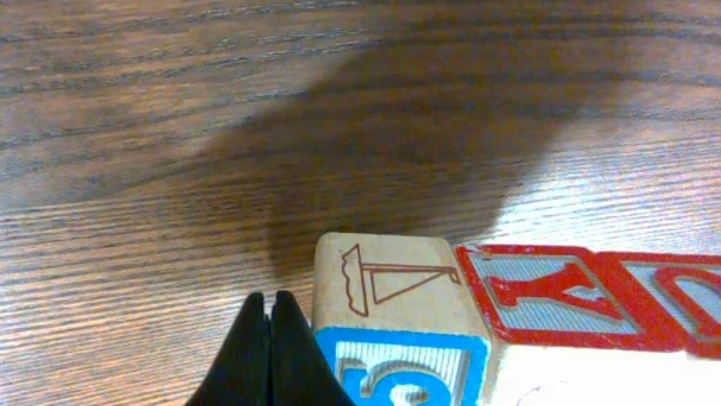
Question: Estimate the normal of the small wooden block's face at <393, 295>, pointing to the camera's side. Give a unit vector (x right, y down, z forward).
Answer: (0.06, -0.85, -0.52)

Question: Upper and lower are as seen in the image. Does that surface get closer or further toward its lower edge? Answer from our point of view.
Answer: closer

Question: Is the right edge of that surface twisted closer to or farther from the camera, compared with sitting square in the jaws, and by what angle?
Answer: closer by 2°

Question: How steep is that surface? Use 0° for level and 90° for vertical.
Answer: 86°

